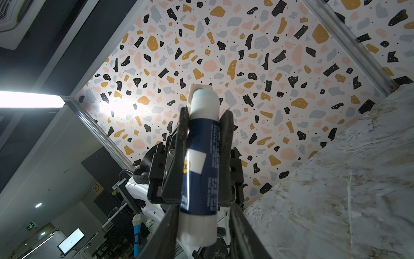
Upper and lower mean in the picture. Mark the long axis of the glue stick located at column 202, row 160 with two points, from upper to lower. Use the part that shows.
column 209, row 89 and column 194, row 246
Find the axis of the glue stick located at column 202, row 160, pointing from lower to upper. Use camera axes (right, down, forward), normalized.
[0.09, -0.95, 0.31]
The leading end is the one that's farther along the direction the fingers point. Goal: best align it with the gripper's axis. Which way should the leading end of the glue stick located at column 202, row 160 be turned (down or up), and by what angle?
Turn it 45° down.
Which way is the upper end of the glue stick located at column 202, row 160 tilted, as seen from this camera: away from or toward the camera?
Away.
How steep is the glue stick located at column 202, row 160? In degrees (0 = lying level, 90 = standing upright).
39°.
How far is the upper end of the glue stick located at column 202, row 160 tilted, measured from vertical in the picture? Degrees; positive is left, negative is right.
-5
